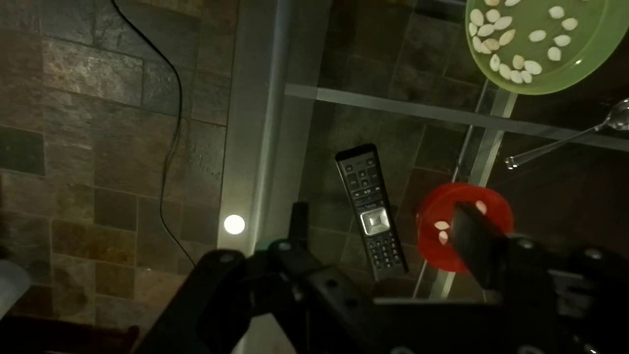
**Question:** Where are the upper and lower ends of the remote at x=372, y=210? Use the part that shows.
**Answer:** x=355, y=147 and x=389, y=277

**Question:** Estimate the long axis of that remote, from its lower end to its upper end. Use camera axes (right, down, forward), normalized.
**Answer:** x=-0.28, y=-0.92, z=-0.27

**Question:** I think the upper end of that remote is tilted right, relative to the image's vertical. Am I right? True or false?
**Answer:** False

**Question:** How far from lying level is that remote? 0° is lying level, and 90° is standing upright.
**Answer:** 5 degrees

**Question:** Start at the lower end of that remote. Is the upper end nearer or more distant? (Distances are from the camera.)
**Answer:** Nearer

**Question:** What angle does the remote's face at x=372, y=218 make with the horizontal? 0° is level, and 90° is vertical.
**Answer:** 4 degrees

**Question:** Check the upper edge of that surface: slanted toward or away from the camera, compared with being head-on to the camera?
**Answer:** Toward

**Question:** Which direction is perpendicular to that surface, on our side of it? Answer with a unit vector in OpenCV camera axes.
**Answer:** x=0.00, y=0.29, z=-0.96

